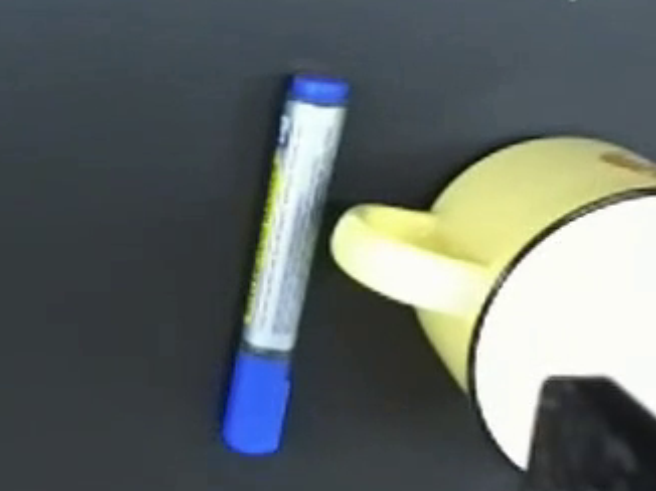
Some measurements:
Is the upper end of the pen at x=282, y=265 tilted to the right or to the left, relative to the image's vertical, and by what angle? To the right by 11 degrees.
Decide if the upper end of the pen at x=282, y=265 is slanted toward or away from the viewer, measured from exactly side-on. Toward the viewer.
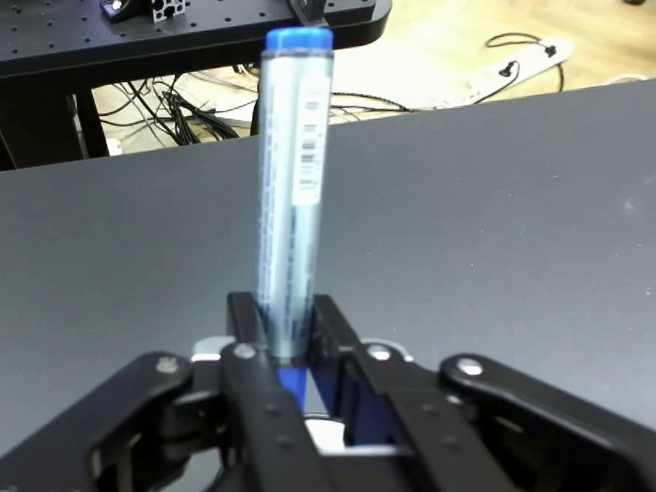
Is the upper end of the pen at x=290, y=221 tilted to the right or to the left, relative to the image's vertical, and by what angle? To the right by 2 degrees.
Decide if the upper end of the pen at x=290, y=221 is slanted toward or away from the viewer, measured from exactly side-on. Toward the viewer.
